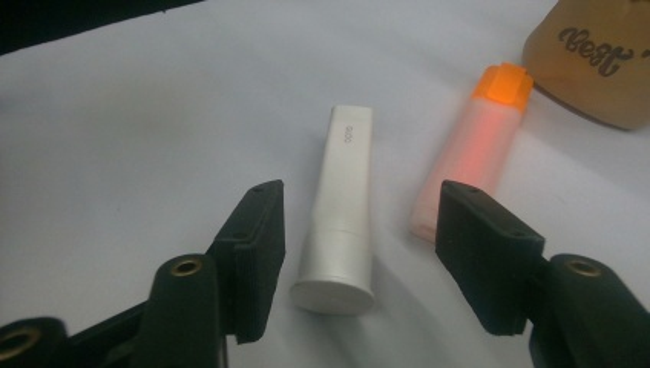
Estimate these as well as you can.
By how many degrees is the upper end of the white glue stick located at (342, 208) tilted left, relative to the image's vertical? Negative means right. -4
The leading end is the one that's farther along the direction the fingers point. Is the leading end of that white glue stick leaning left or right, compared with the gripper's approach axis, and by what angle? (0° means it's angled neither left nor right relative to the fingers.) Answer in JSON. {"direction": "right", "degrees": 6}
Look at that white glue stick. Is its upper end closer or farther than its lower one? Farther.
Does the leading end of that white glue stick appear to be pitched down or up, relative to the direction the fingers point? Up.
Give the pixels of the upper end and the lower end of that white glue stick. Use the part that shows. (349, 106) and (335, 314)
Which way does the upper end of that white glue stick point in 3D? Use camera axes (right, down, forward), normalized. [0.09, -0.76, 0.64]
